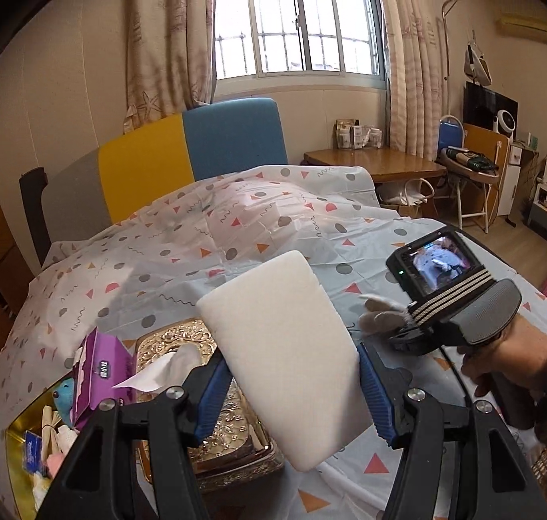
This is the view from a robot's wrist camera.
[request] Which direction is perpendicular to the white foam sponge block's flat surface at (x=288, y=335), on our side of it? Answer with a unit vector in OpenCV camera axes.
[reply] x=0.17, y=-0.41, z=-0.90
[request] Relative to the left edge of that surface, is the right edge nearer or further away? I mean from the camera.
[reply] further away
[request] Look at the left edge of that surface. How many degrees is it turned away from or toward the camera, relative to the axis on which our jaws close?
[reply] toward the camera by 13°
